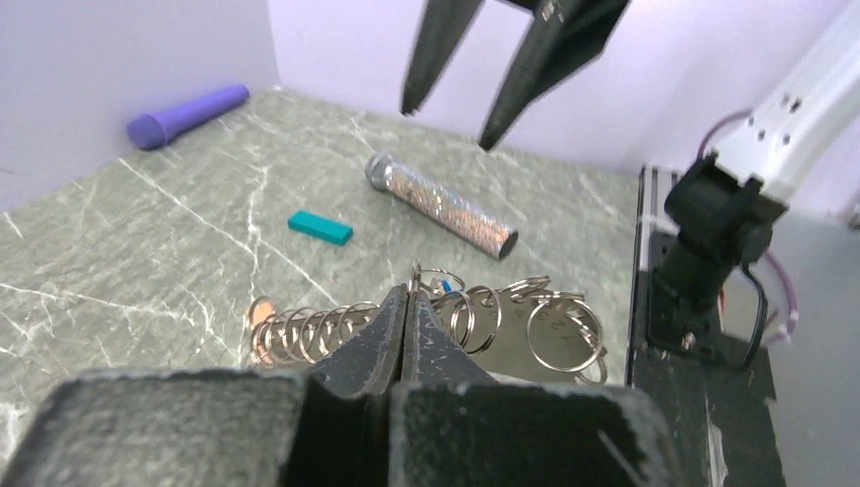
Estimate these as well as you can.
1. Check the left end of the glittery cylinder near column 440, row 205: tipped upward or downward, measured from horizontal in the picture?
up
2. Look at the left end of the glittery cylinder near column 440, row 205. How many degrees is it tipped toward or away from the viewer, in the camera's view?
30° away
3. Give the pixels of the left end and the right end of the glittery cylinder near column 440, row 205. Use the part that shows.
column 368, row 162 and column 512, row 248
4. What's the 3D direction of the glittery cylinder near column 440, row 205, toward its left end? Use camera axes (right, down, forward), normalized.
[-0.74, -0.49, 0.46]
